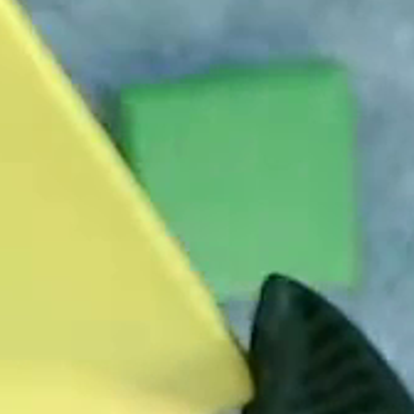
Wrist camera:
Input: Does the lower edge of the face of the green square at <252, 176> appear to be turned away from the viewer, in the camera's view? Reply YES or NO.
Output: YES
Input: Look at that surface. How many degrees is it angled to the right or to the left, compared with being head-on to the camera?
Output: 19 degrees to the right
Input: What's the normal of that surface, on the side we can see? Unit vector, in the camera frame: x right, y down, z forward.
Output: [0.28, 0.24, -0.93]
